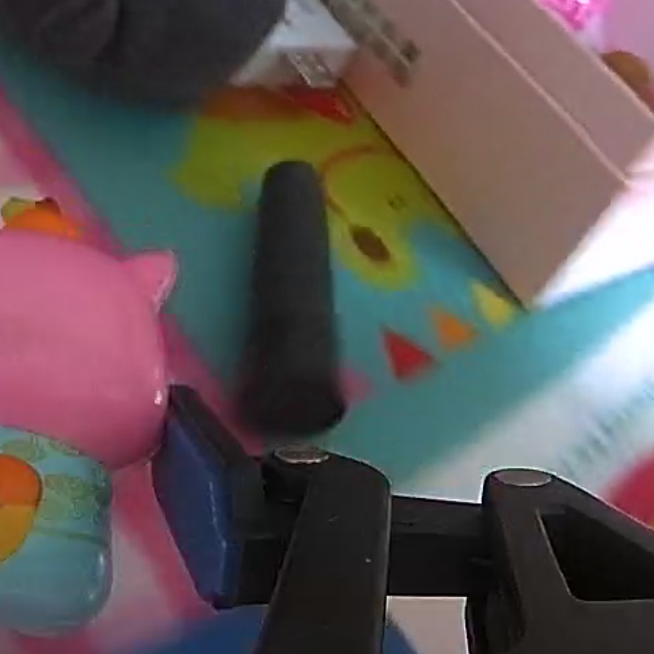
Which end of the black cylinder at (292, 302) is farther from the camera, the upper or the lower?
The upper end.
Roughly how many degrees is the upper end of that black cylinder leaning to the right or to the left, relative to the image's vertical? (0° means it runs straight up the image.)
1 degree to the right.
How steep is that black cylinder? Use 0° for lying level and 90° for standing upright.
1 degree.
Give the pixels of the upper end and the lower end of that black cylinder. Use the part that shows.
(292, 160) and (288, 443)
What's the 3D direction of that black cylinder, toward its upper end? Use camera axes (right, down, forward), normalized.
(-0.02, -0.72, 0.69)
